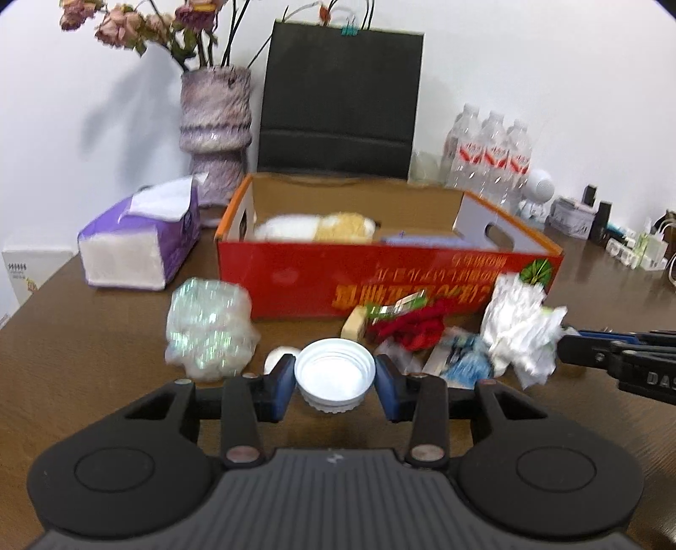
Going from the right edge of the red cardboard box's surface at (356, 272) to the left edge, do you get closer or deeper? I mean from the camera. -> closer
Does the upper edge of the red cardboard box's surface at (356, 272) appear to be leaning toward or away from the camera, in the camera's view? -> toward
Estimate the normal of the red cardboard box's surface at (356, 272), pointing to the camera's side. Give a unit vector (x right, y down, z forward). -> (0.15, 0.53, -0.83)
